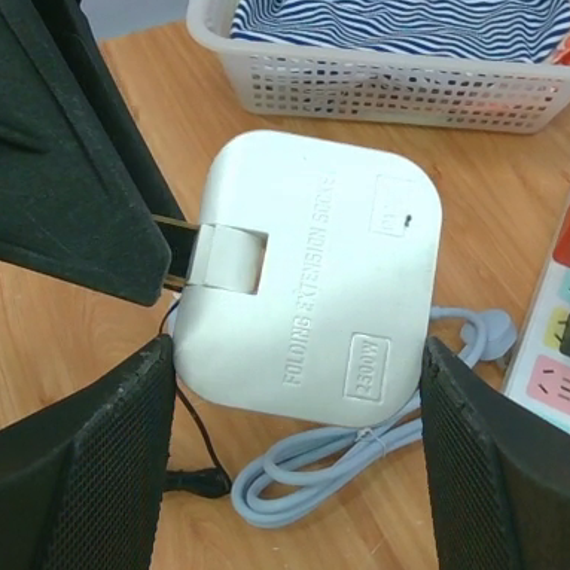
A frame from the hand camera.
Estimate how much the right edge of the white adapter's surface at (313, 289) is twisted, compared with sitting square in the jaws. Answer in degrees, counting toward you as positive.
-4

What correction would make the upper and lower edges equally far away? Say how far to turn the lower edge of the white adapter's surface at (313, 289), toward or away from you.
turn it 15° away from me

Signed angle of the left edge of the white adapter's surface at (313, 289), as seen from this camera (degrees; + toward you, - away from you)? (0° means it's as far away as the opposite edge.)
3

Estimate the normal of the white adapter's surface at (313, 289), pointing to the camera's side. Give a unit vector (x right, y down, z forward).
[0.01, -0.26, -0.97]

